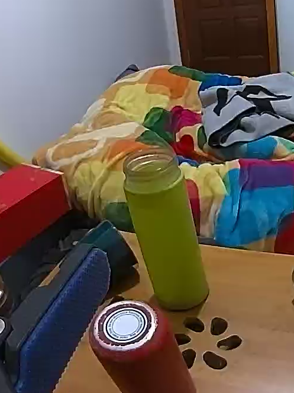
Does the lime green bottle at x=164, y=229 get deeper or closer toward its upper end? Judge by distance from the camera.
Closer.
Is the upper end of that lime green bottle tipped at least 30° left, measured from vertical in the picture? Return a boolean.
False
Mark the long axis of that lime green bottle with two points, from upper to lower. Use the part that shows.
x=146, y=148 and x=185, y=309
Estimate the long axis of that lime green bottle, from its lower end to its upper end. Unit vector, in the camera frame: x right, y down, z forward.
x=-0.20, y=-0.86, z=-0.47
